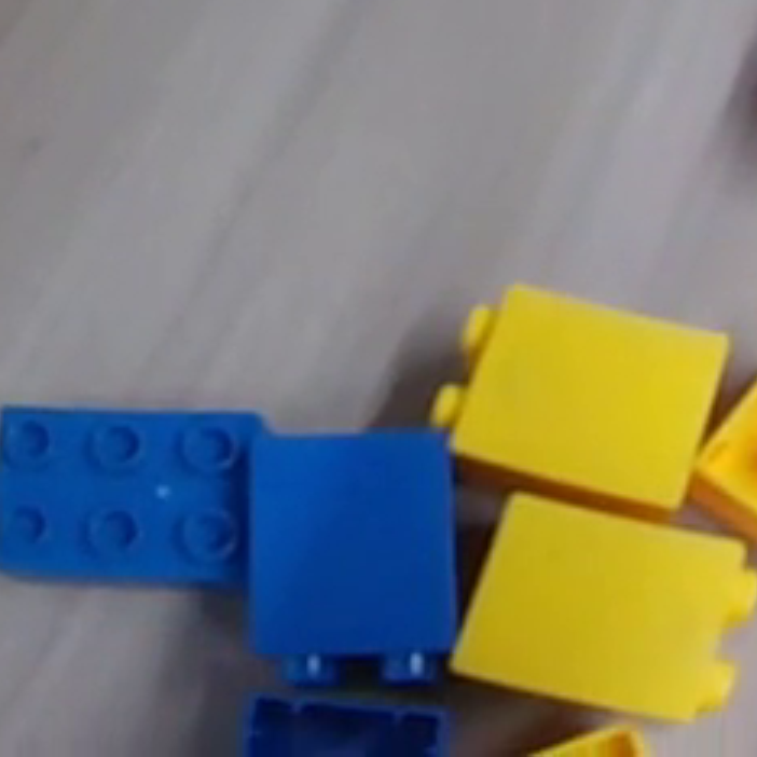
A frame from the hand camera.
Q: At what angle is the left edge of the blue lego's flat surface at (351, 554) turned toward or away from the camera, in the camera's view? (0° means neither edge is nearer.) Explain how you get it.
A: Normal (right, down, forward): x=-0.10, y=-0.28, z=-0.95
Result: 7 deg away
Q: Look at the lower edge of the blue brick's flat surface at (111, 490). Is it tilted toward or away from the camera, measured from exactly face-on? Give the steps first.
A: Normal (right, down, forward): x=-0.10, y=-0.29, z=-0.95
Result: toward
